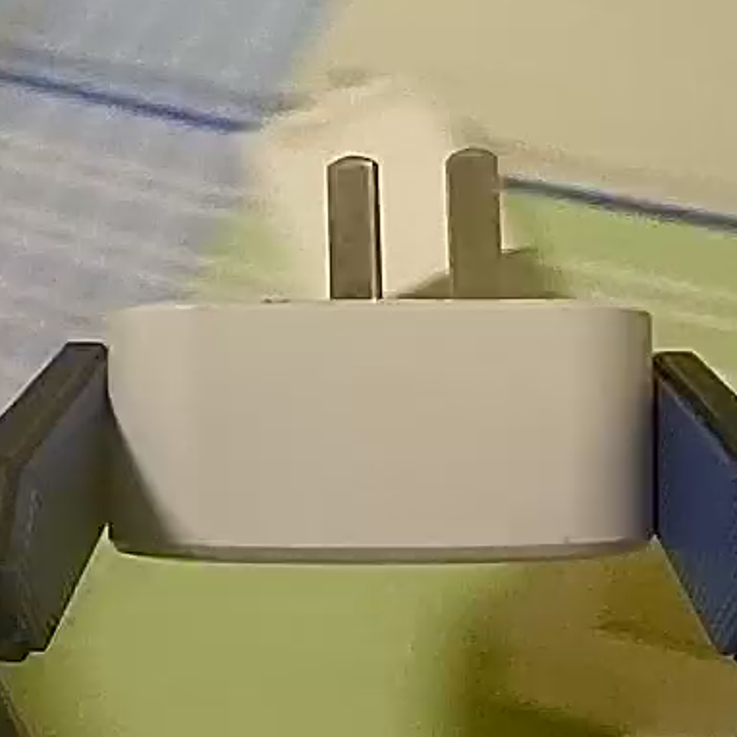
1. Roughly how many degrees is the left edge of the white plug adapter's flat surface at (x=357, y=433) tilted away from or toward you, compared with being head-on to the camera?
5° away
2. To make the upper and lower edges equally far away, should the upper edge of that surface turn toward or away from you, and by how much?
turn it 3° away from me
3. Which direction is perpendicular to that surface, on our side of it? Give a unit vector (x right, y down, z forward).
x=-0.08, y=0.01, z=-1.00
